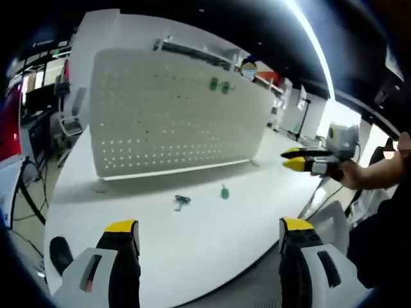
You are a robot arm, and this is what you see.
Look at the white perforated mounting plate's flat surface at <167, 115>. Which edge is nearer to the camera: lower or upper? the upper edge
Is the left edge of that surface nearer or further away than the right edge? nearer
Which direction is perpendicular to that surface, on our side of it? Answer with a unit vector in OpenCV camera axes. [0.51, 0.48, -0.71]
